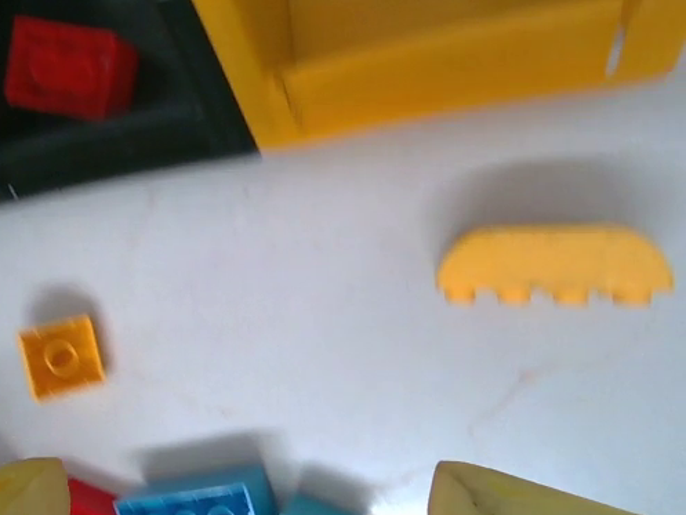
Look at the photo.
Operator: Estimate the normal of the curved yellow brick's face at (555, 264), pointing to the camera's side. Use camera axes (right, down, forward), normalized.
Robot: (-0.16, 0.09, -0.98)
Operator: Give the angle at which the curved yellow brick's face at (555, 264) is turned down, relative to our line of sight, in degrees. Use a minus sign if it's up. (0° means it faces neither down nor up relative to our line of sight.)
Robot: 6
